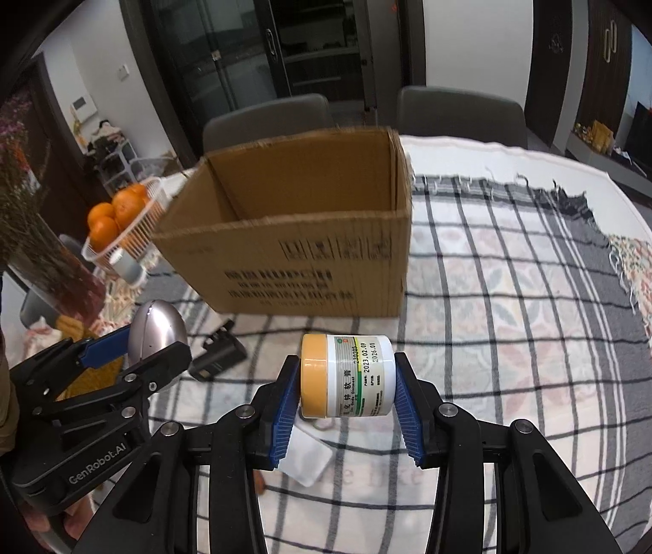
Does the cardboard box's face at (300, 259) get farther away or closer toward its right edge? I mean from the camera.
closer
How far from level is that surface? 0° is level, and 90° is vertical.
89 degrees
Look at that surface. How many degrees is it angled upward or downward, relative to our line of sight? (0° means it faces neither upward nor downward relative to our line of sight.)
53 degrees down
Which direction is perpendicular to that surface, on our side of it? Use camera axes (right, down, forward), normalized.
(-0.12, 0.83, -0.55)
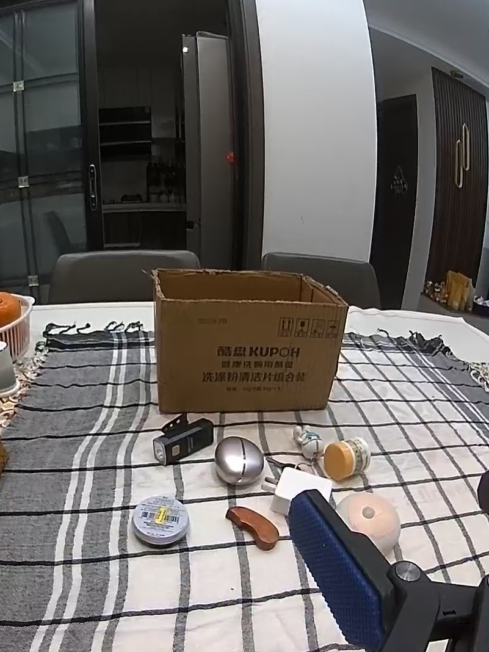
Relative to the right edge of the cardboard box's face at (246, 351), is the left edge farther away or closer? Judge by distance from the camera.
closer
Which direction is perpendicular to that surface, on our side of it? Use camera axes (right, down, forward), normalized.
(0.21, 0.39, -0.90)
